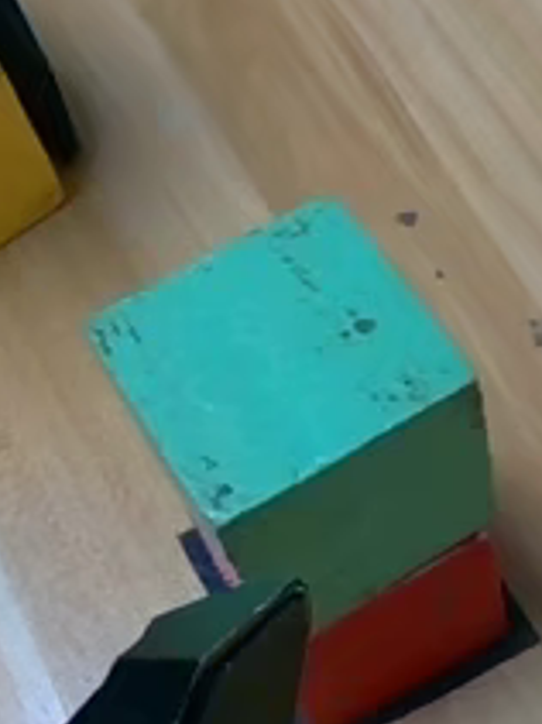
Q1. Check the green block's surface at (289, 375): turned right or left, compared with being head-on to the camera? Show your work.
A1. Normal (right, down, forward): (-0.21, -0.59, -0.78)
Result: left

